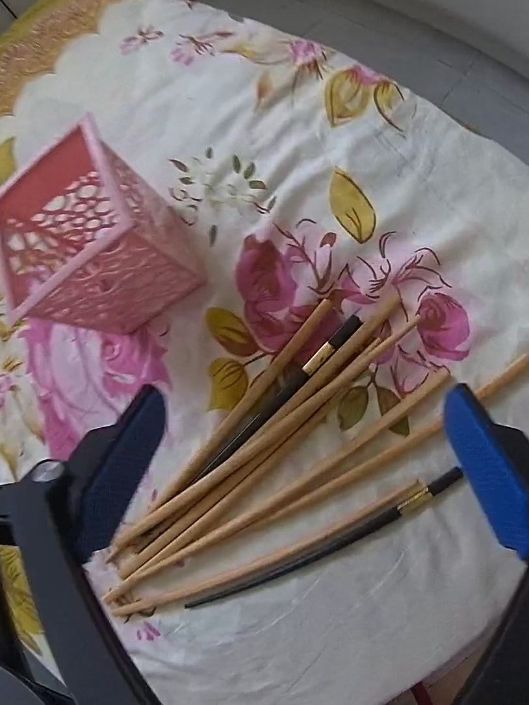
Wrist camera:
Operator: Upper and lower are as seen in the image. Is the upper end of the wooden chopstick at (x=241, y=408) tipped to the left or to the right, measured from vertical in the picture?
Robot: to the right
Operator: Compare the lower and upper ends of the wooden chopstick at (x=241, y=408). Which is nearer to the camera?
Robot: the upper end
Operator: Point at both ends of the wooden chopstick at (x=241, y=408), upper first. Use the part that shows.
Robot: (x=330, y=300) and (x=152, y=513)
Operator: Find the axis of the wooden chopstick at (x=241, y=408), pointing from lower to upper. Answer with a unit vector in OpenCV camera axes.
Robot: x=0.63, y=-0.77, z=-0.11
